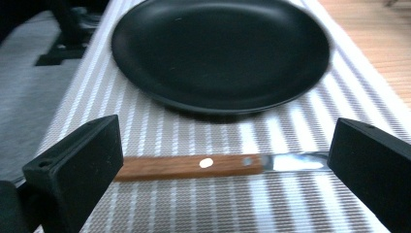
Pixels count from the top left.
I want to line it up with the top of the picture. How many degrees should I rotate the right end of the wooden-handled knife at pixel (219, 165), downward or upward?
turn it down by 3°
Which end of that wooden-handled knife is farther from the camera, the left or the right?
right
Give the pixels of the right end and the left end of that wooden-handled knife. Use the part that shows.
(329, 159) and (115, 170)
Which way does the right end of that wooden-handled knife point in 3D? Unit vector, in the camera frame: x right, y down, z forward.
[0.99, -0.02, 0.14]
